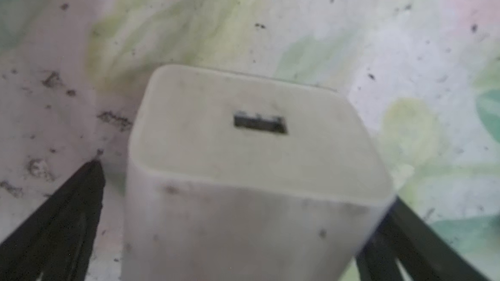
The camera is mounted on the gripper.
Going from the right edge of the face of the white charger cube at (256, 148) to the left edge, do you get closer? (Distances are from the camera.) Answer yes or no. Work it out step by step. Normal (right, down, forward): x=0.24, y=-0.60, z=-0.76
Result: yes
